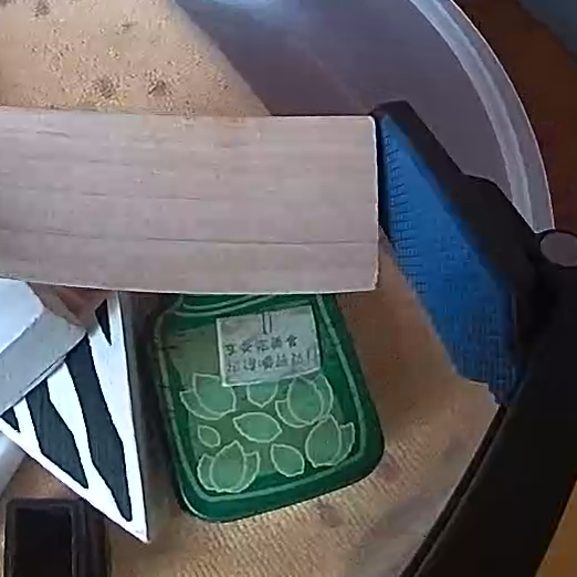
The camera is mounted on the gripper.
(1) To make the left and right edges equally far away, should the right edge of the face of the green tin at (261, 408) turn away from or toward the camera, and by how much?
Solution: turn it 2 degrees toward the camera
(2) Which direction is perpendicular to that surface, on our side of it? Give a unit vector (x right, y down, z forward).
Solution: x=0.07, y=-0.22, z=-0.97
